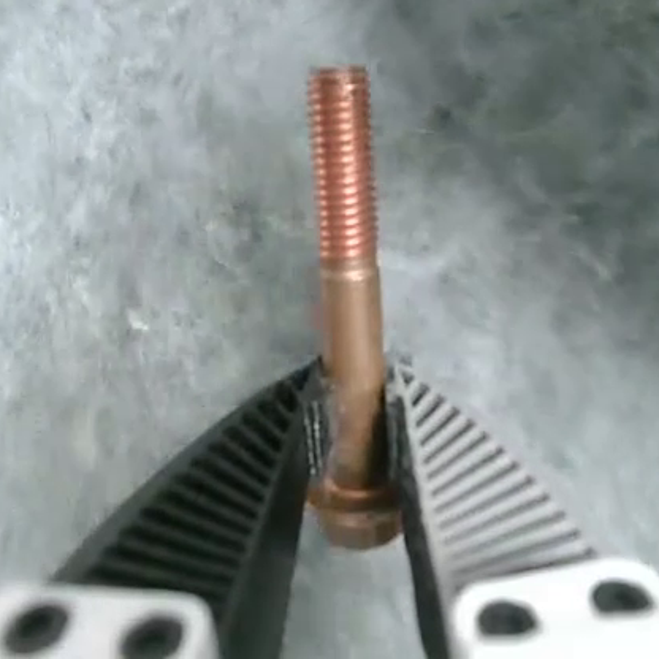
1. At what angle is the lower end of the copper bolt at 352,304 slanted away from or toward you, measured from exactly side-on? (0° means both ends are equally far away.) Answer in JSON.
{"direction": "away", "degrees": 8}
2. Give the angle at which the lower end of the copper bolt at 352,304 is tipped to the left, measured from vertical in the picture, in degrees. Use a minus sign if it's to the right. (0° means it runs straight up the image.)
-2
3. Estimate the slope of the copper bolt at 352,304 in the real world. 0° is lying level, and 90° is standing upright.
4 degrees
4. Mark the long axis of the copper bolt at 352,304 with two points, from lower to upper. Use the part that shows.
360,547 and 343,67
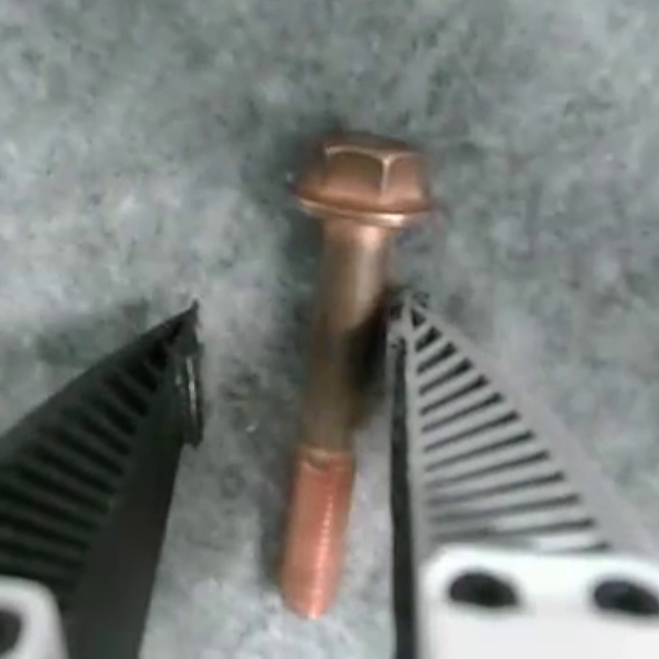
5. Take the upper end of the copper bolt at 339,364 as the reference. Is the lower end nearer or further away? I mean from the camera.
Further away
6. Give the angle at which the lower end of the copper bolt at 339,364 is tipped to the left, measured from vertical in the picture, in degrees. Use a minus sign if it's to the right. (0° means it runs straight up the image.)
8
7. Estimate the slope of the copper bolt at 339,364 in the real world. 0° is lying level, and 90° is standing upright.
4 degrees
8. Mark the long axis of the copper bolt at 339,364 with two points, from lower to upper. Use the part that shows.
306,616 and 370,136
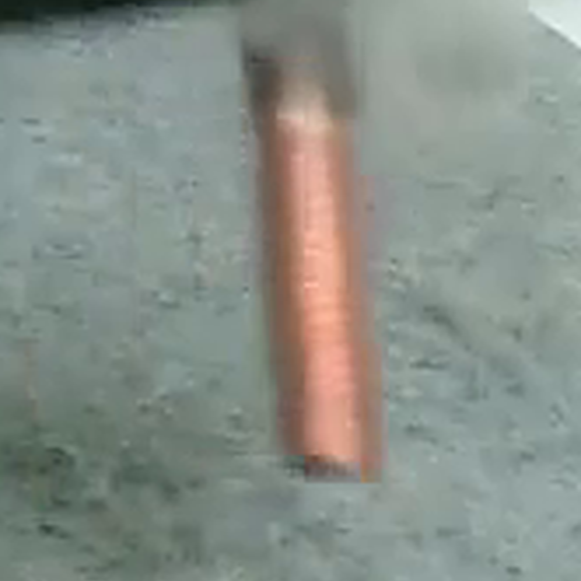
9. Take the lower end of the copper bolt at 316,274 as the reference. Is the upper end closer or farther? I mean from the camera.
Farther
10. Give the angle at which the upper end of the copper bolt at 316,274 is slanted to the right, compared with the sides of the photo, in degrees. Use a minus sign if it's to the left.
-5
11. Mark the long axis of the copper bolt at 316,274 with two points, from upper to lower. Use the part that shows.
297,52 and 333,480
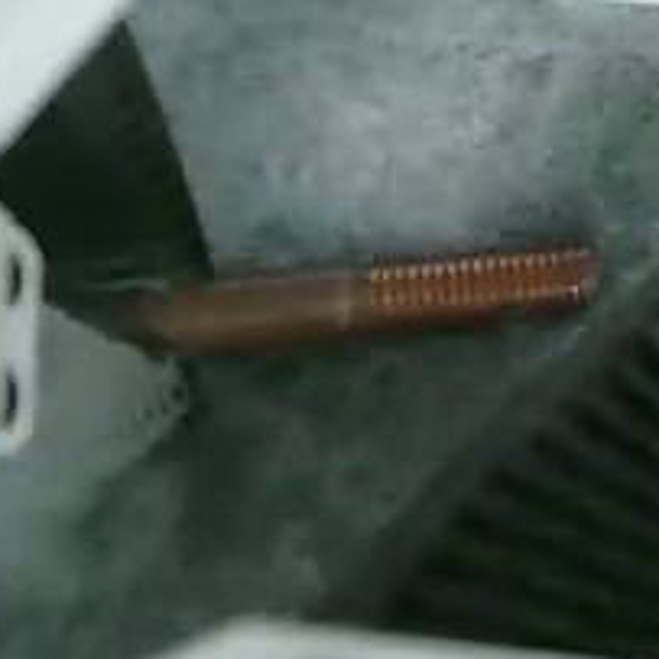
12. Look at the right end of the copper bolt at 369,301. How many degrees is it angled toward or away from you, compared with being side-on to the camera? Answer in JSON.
{"direction": "toward", "degrees": 8}
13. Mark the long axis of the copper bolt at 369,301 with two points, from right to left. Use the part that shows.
596,273 and 115,331
